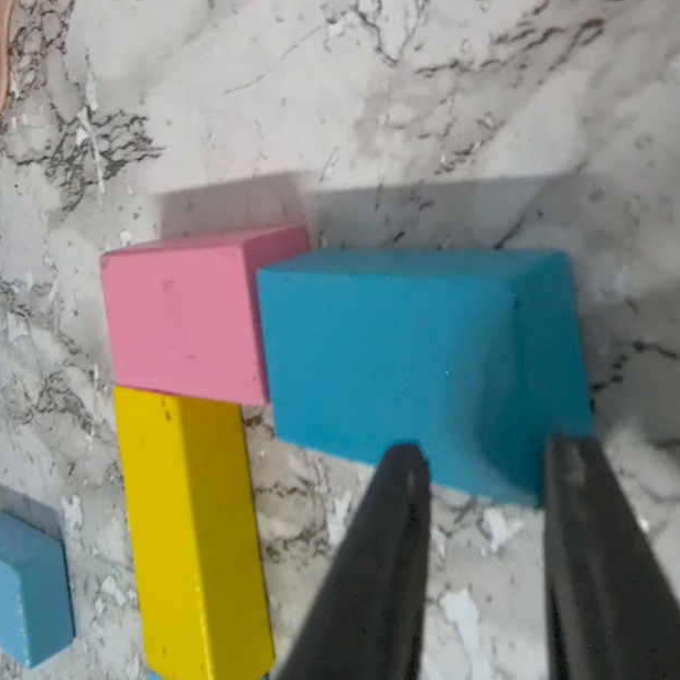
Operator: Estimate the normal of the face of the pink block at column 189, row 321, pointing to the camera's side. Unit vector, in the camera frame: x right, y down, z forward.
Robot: (-0.74, 0.28, -0.61)
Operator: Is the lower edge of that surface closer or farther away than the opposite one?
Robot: farther away
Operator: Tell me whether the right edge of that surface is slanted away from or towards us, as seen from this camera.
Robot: towards us
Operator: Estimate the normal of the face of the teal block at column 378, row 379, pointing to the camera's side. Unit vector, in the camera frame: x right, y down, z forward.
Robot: (-0.76, 0.22, -0.61)
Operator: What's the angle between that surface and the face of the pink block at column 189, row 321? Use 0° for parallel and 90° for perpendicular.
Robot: 4 degrees
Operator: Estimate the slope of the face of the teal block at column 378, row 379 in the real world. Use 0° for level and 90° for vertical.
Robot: 4 degrees
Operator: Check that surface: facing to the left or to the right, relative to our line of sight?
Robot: to the left
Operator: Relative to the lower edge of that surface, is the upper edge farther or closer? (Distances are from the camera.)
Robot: closer
